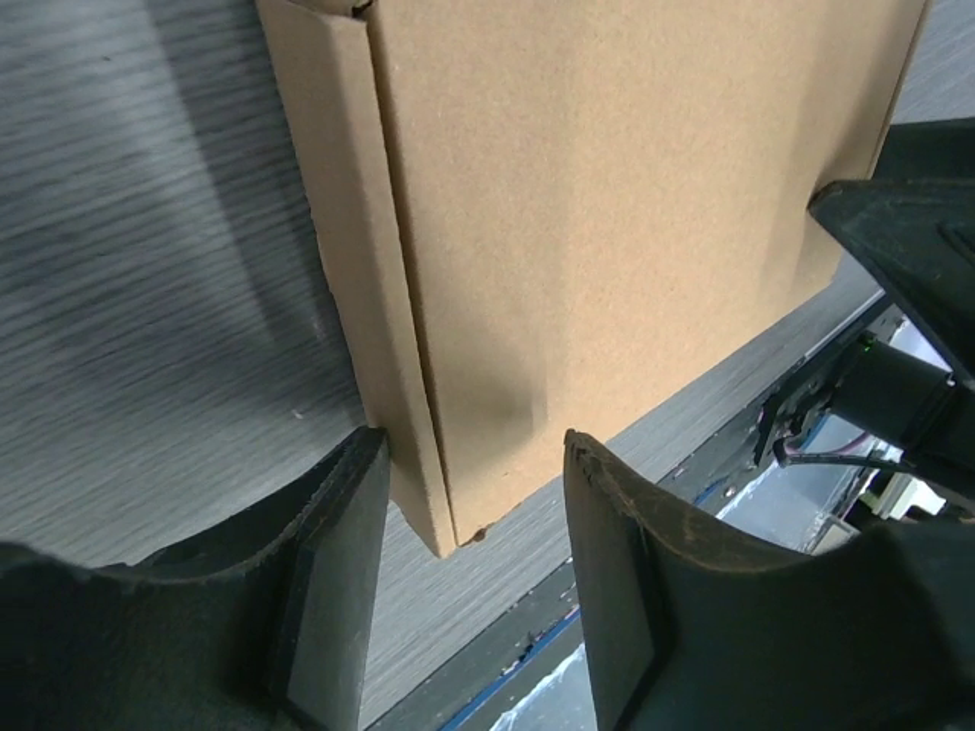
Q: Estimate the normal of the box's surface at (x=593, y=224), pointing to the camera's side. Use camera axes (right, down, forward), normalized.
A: x=0.62, y=0.47, z=-0.62
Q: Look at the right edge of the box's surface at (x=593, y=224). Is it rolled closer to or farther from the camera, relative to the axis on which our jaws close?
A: Farther.
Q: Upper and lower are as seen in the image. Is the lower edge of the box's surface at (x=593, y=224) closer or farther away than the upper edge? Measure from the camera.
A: Farther away.
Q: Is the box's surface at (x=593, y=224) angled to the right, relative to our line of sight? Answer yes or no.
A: Yes.
